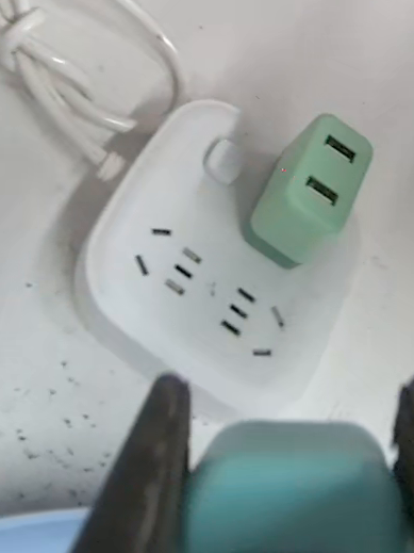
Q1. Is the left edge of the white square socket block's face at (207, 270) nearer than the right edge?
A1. Yes

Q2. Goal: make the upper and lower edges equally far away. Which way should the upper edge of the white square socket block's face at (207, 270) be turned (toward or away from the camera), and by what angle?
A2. Turn it 15 deg toward the camera

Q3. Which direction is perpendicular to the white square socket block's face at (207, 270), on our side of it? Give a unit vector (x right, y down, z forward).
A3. (0.30, -0.24, -0.92)

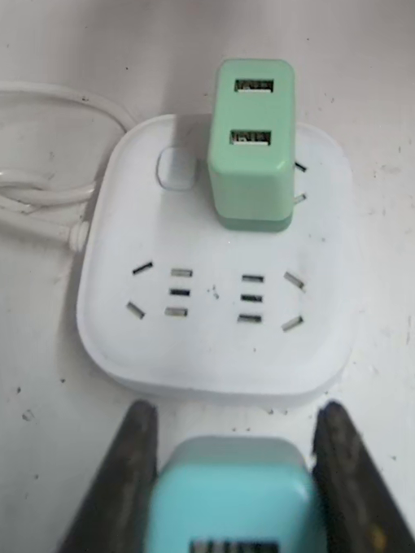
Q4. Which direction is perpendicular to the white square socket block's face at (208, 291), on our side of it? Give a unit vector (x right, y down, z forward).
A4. (-0.10, -0.30, -0.95)

